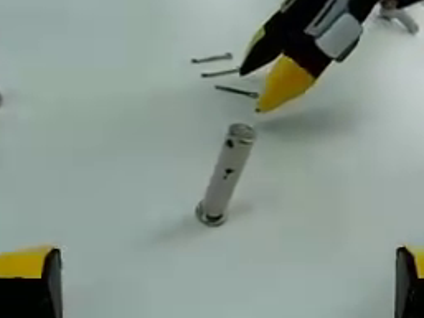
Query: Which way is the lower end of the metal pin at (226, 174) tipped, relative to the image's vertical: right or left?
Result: Left.
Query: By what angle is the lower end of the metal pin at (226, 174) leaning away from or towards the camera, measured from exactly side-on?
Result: Away from the camera by 44 degrees.
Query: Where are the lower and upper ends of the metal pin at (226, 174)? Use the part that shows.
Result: (205, 224) and (246, 124)
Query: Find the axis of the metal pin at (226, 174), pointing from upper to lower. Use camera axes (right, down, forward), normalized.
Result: (-0.25, 0.71, 0.66)
